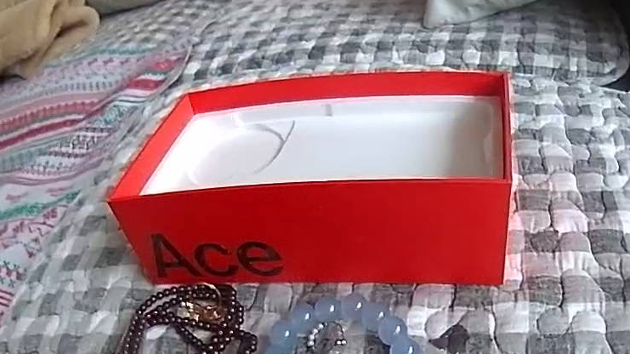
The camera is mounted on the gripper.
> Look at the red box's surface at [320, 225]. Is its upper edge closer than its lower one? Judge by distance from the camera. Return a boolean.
true
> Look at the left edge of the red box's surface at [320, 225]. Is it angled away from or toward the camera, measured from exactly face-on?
away
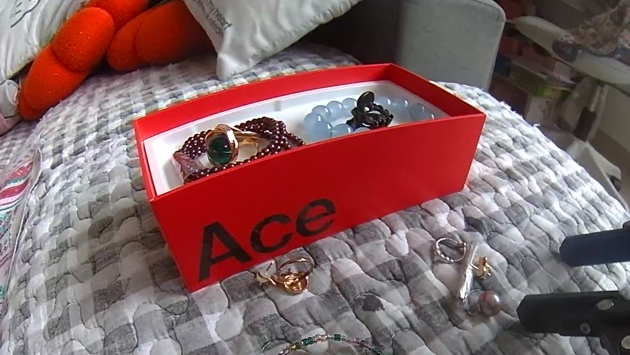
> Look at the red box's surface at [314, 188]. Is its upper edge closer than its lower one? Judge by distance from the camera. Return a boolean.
true
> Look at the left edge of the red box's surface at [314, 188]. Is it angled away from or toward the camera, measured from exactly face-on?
toward
